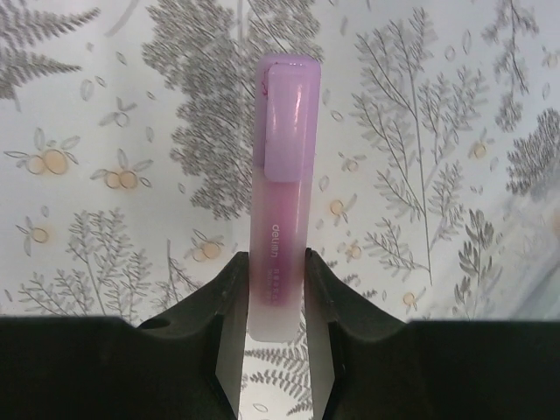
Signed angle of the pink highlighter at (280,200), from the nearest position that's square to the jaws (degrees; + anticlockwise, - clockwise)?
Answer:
-4
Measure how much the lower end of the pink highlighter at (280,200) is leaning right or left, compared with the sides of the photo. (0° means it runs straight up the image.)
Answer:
3 degrees left
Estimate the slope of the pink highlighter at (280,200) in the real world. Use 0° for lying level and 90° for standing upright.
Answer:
6 degrees
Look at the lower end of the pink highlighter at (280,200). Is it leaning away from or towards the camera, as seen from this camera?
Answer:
away
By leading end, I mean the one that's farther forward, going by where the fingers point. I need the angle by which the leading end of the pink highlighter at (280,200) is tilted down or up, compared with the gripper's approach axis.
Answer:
63 degrees up
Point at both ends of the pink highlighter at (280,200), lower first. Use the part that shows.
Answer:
(272,341) and (289,54)
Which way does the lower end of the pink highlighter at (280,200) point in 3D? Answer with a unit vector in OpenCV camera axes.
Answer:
[-0.06, 0.92, 0.38]
